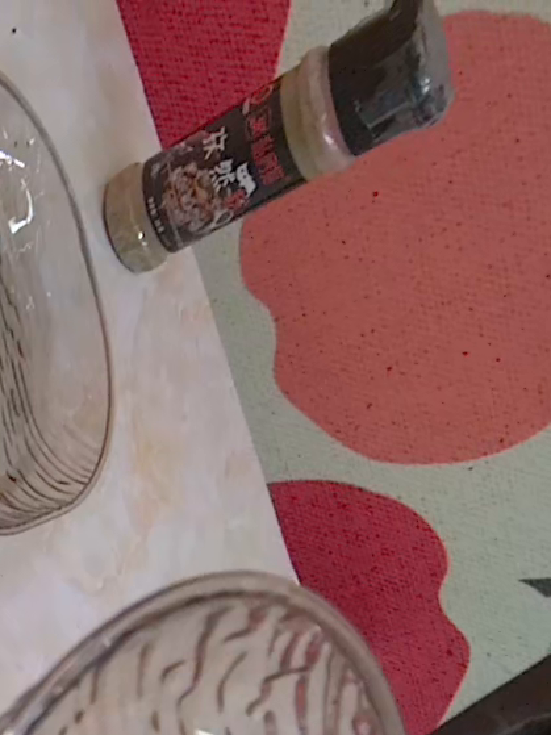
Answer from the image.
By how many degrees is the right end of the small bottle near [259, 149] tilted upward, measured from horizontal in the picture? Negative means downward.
29
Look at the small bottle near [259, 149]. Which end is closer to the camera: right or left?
Right.
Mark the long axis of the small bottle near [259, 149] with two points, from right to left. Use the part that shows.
[445, 46] and [107, 233]
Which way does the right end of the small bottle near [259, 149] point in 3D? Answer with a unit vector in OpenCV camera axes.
[0.92, -0.26, -0.29]
